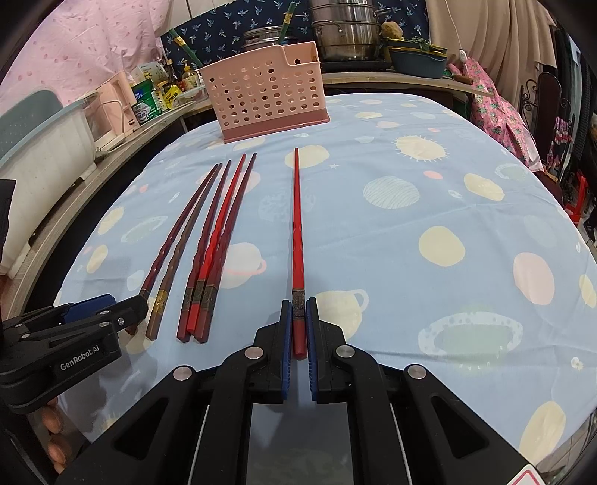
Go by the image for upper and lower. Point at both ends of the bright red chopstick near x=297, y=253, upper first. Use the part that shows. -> x=296, y=148 and x=299, y=359
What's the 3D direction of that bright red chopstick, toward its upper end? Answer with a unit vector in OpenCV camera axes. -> [-0.01, -0.70, 0.71]
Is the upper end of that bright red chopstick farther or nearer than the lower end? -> Farther.
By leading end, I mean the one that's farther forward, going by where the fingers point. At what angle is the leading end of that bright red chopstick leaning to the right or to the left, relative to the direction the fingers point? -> Left by 1 deg.
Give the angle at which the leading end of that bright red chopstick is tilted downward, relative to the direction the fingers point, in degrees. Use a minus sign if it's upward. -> -32
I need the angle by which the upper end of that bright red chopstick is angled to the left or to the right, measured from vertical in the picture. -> Left by 1 deg.
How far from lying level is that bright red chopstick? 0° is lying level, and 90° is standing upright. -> 2 deg.
